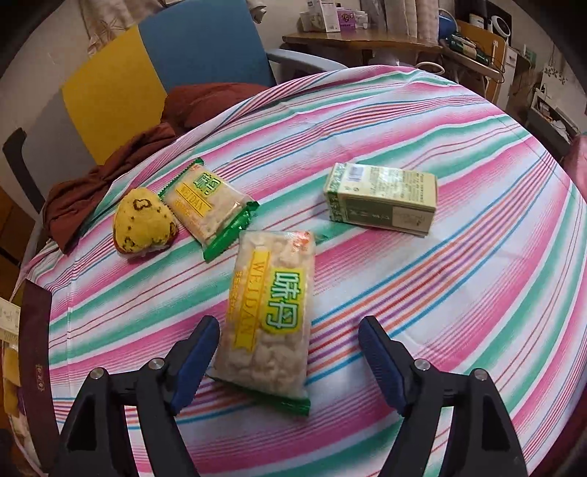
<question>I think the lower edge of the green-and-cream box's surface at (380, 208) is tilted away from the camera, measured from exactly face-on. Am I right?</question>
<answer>yes</answer>
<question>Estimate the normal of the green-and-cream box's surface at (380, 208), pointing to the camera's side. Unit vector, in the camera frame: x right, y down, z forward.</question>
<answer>[-0.34, 0.83, -0.45]</answer>
